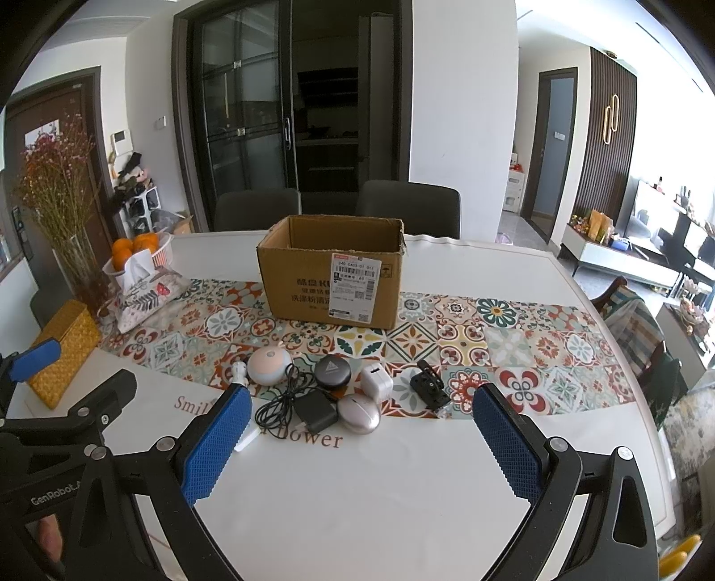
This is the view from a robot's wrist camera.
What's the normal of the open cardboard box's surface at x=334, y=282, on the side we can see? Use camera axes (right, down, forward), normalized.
[-0.15, 0.58, -0.80]
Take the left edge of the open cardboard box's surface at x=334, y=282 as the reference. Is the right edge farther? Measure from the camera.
no
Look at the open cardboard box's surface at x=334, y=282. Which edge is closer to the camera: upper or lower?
the upper edge
